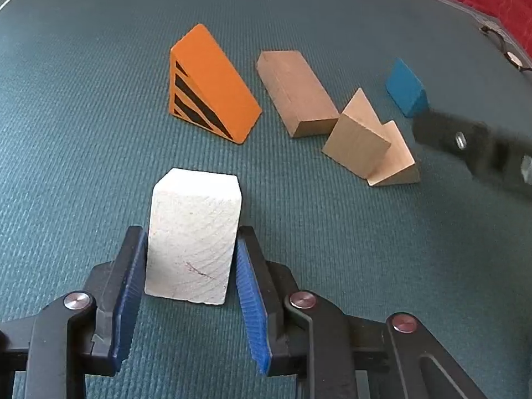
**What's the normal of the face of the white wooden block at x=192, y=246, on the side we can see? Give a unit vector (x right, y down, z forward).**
[0.13, 0.27, -0.95]

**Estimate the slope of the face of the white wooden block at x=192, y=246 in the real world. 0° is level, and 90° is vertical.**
48°

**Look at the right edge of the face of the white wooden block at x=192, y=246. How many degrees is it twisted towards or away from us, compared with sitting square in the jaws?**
towards by 5°

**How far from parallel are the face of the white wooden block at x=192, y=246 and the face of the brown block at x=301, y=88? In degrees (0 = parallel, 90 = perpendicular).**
46°

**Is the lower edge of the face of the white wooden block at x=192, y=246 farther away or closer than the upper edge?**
farther away

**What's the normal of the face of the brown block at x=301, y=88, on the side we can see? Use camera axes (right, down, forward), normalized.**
[0.21, -0.50, -0.84]

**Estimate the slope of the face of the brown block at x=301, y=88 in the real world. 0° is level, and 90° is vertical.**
3°

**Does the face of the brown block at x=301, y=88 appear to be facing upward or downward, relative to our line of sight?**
up

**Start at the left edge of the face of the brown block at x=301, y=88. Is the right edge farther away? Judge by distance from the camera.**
yes

